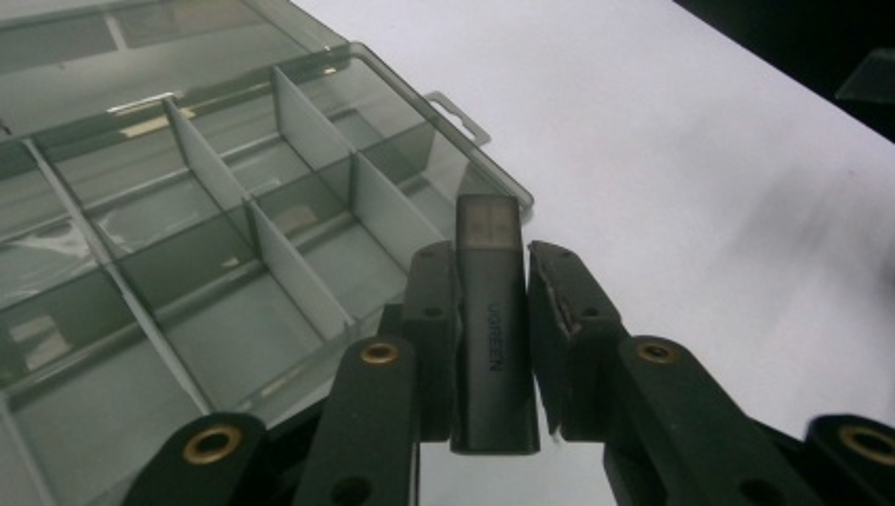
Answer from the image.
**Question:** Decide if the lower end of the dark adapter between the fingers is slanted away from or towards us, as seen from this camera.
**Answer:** towards

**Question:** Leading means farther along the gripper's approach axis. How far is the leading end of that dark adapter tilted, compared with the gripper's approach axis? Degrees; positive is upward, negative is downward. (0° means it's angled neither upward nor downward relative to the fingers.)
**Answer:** 34

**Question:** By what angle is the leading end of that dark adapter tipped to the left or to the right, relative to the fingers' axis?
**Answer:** right by 2 degrees

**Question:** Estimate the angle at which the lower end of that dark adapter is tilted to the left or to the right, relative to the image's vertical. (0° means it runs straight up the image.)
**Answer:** right by 2 degrees

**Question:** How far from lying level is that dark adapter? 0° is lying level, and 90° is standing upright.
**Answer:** 4 degrees

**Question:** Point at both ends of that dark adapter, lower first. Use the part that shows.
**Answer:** (500, 454) and (490, 194)

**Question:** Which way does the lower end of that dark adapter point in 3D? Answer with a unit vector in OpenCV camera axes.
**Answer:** x=-0.03, y=0.79, z=-0.62

